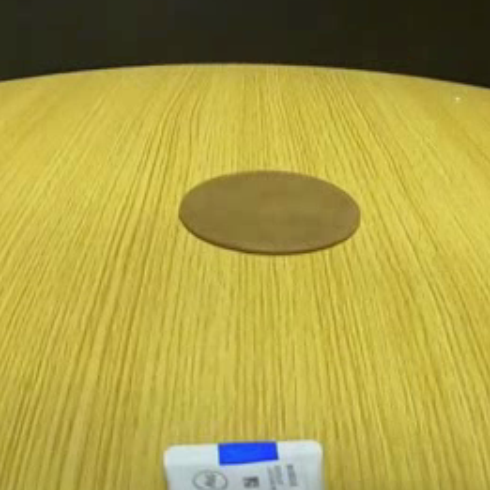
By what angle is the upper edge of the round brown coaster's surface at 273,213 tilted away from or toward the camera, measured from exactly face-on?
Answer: 60° away.
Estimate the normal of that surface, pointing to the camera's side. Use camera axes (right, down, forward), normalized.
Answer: (0.03, -0.83, -0.56)
